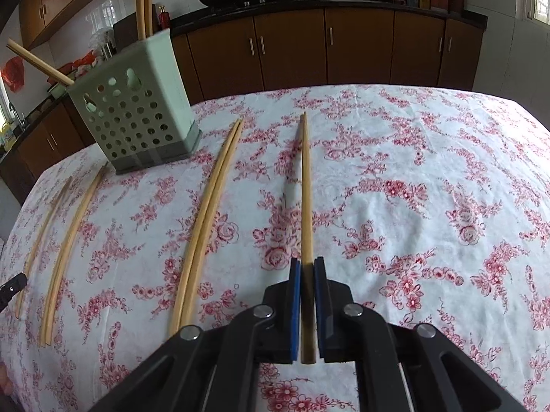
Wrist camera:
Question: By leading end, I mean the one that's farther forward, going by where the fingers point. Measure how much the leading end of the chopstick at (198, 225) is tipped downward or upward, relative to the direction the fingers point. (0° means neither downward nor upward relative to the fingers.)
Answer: upward by 36 degrees

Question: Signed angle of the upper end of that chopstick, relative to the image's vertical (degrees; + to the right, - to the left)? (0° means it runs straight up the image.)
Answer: 16

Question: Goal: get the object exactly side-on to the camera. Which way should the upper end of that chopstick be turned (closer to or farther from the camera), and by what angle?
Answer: turn it closer to the camera by 40 degrees

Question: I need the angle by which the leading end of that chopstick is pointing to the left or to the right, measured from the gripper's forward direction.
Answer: to the left by 1 degree

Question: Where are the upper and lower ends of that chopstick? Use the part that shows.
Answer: (238, 117) and (173, 337)

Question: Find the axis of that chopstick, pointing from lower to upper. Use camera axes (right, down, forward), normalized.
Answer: [0.07, -0.77, 0.64]

